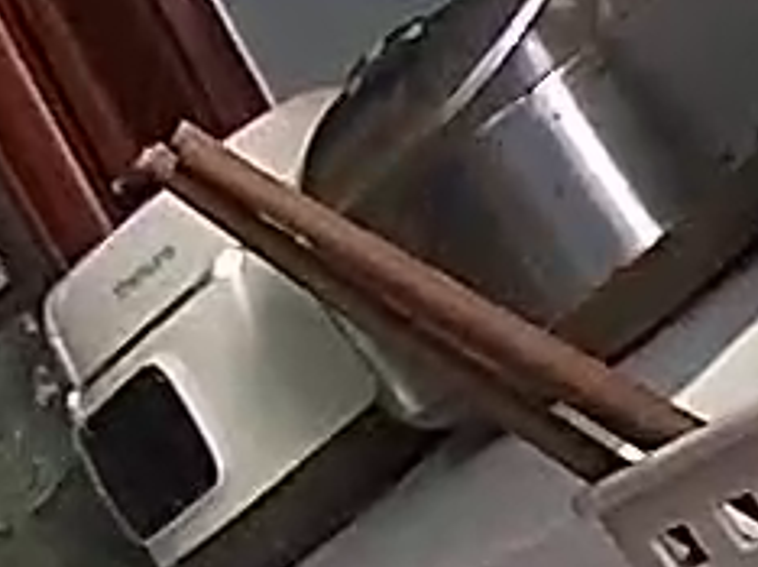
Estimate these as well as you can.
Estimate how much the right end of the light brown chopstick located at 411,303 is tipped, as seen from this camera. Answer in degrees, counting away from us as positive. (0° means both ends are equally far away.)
13
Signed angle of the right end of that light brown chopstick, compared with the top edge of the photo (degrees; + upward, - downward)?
-32
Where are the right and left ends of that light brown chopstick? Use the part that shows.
678,465 and 151,139
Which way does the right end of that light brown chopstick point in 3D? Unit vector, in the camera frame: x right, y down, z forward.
x=0.84, y=0.50, z=0.19
